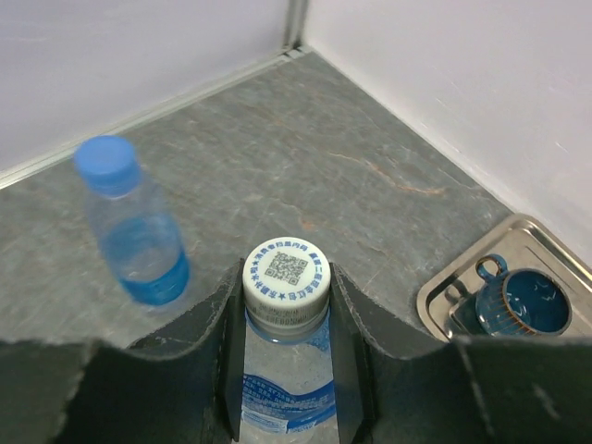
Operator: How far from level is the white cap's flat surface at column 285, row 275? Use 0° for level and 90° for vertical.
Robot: 14 degrees
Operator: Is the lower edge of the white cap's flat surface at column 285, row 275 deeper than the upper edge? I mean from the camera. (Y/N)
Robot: N
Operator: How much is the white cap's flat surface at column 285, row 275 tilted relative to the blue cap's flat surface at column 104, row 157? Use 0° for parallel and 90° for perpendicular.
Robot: 15 degrees
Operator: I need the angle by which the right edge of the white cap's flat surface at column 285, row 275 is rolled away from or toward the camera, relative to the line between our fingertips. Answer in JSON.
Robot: {"direction": "away", "degrees": 5}
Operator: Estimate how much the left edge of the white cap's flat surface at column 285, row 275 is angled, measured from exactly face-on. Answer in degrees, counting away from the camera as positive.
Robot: -4
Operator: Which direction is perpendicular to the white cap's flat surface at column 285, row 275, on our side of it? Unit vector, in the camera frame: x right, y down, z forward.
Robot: x=0.08, y=-0.70, z=-0.71
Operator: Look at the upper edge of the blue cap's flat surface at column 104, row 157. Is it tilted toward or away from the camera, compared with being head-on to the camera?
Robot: away
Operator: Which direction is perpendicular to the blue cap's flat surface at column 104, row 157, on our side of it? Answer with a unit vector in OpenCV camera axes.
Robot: x=0.23, y=-0.51, z=-0.83
